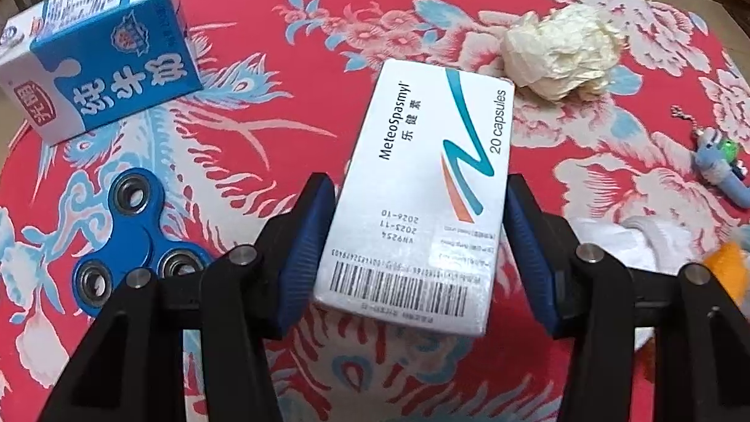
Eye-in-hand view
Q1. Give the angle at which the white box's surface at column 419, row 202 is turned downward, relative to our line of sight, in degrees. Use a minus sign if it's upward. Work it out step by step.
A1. Normal (right, down, forward): x=-0.05, y=-0.29, z=-0.95
Result: -18

